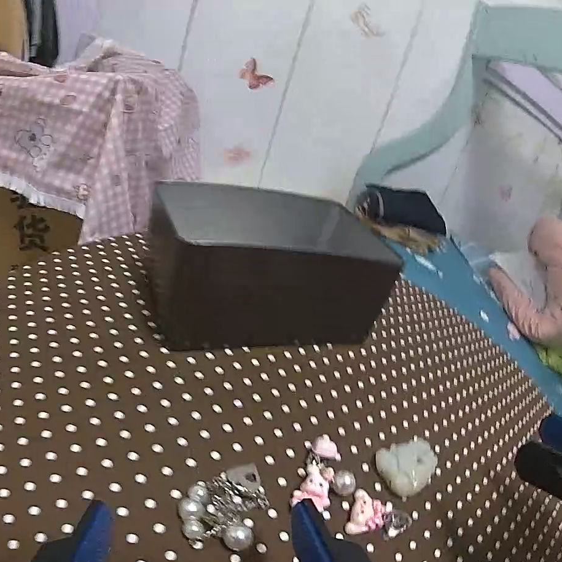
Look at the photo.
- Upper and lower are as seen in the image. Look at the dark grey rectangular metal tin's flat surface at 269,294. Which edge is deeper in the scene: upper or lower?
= lower
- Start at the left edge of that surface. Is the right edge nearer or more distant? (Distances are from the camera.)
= more distant
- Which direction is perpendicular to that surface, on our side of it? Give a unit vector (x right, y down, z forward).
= [0.37, 0.57, -0.73]
